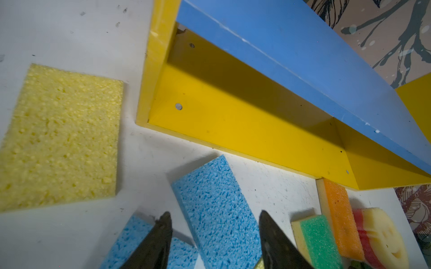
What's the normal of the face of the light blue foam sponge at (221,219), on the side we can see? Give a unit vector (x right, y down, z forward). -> x=0.47, y=-0.39, z=-0.79
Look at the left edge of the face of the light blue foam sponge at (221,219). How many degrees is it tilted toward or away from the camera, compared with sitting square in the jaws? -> toward by 27 degrees
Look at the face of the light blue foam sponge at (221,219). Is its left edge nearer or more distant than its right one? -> nearer
